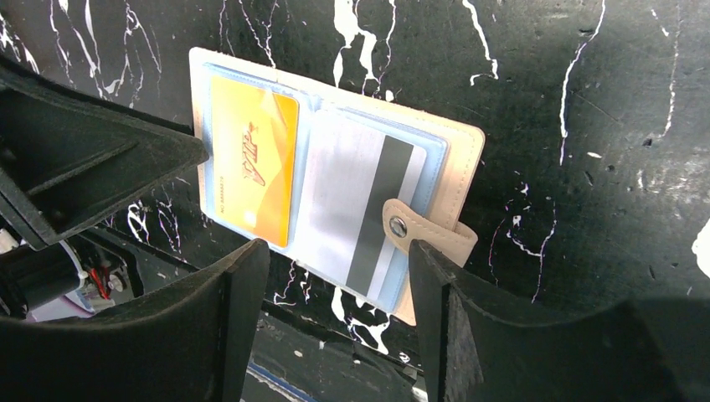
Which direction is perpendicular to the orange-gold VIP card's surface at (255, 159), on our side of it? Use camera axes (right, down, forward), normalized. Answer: (-0.47, 0.33, -0.82)
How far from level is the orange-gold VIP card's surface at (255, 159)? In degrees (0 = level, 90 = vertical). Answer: 2°
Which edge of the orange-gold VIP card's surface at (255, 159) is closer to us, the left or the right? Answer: Right
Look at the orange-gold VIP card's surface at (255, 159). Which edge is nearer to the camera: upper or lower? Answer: Upper
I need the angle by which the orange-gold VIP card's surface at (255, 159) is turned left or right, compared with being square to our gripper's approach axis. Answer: Left by 32°
